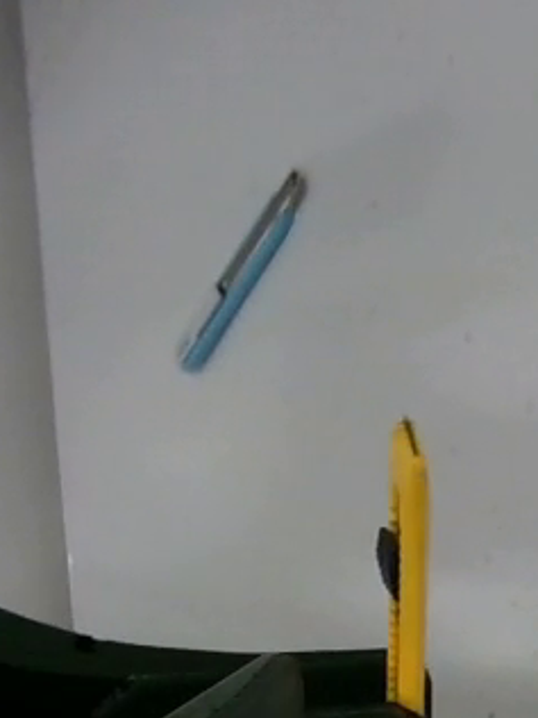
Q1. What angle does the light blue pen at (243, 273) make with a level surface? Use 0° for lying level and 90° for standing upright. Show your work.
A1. Ends: lower (186, 370); upper (302, 174)
Axis, upper to lower (right, down, forward): x=-0.41, y=0.59, z=0.69
Up: x=-0.86, y=-0.02, z=-0.51
Result: 1°.

